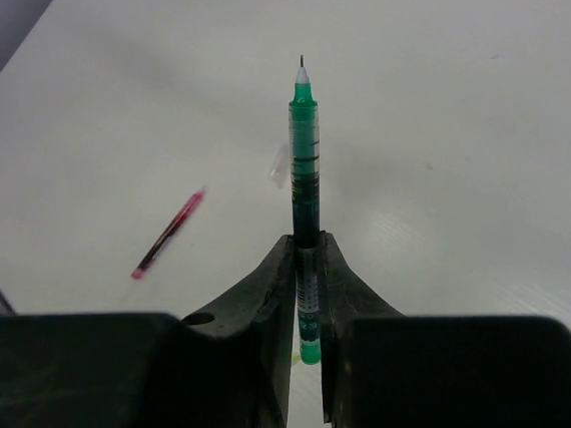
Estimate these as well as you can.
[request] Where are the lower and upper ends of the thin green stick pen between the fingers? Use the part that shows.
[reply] (x=309, y=363) and (x=302, y=55)
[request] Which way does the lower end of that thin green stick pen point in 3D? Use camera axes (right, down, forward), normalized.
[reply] [0.04, 0.90, 0.43]
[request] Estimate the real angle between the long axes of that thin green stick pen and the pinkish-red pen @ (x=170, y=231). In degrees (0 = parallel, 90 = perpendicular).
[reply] 44 degrees
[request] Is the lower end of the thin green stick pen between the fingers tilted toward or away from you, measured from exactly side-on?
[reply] away
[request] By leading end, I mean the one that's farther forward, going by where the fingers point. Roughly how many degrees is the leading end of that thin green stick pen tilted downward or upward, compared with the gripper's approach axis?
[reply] 62 degrees up
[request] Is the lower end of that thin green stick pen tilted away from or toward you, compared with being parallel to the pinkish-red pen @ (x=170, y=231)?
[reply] away
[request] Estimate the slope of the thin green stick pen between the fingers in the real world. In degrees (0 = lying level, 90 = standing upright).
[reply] 37 degrees
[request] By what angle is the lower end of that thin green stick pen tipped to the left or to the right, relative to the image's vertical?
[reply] 1 degree right
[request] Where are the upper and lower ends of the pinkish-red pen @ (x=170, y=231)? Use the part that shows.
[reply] (x=204, y=187) and (x=133, y=278)
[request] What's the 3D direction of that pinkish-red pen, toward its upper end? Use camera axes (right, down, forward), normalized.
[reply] [0.61, -0.79, -0.07]
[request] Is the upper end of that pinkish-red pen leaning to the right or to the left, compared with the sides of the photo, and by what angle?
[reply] 38 degrees right
